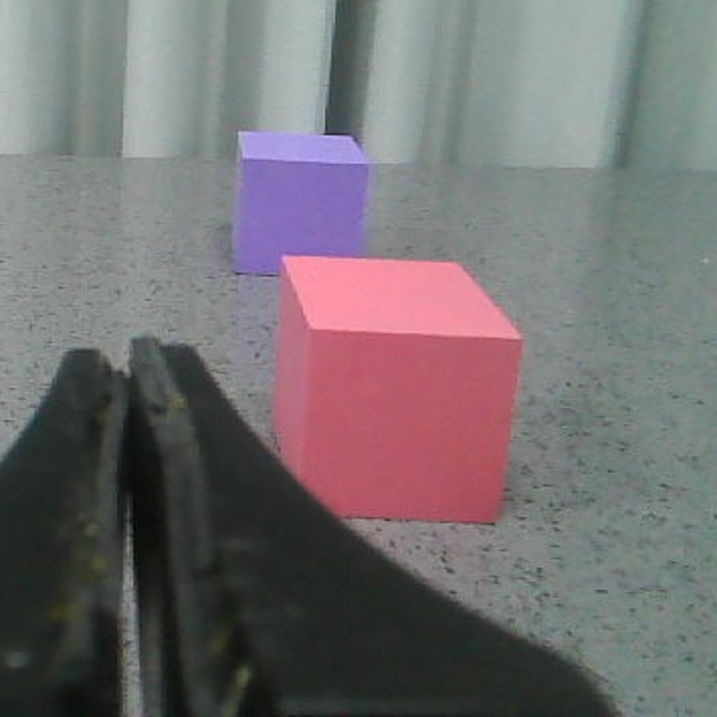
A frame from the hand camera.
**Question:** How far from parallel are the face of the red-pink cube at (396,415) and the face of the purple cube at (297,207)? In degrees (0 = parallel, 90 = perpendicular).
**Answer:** 2°.

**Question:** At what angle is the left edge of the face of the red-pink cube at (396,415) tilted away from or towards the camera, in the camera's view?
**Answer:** Towards by 13°.

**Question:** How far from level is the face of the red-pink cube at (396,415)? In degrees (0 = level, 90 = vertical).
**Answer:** 89°.

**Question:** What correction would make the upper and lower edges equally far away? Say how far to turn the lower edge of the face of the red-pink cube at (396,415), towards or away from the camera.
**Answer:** Turn it towards the camera by 30°.

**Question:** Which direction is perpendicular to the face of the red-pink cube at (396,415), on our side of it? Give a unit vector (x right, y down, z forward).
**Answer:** (0.17, 0.44, -0.88)

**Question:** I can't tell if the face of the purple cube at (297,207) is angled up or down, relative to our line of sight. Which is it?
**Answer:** Down.

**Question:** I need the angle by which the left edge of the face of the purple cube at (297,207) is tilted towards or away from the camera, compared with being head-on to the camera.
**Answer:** Towards by 5°.

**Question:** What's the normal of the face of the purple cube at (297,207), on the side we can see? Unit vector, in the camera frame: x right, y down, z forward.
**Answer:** (0.14, 0.44, -0.89)

